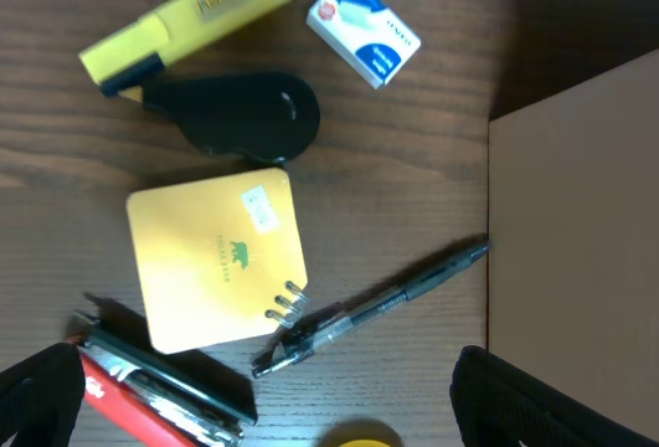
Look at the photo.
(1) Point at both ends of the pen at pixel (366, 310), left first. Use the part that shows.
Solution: (249, 367) and (491, 248)
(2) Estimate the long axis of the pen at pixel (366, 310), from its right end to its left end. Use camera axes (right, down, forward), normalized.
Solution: [-0.88, 0.42, -0.20]
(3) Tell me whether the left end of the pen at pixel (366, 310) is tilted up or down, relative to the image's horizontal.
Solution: Down.
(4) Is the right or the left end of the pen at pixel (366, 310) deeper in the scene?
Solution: Right.
